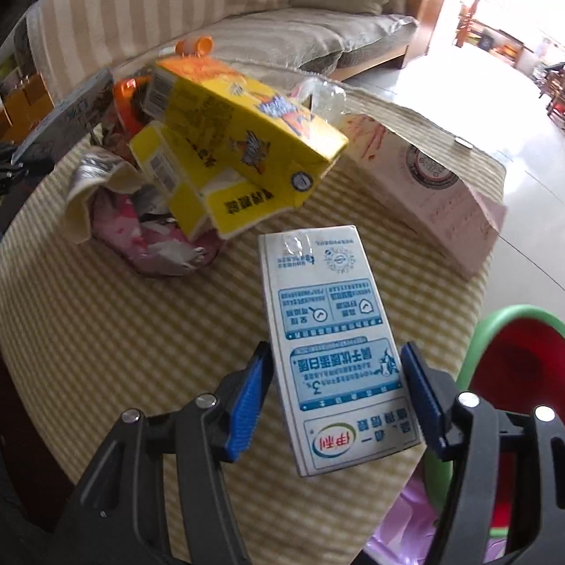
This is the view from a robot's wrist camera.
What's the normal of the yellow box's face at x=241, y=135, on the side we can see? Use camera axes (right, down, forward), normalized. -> x=-0.47, y=0.70, z=-0.54
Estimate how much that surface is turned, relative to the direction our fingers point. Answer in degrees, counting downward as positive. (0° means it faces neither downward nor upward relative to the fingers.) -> 33
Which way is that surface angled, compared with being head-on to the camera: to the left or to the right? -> Left
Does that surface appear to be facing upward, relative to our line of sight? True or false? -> False
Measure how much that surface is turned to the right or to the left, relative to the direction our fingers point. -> 24° left
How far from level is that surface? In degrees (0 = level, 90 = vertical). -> 76°
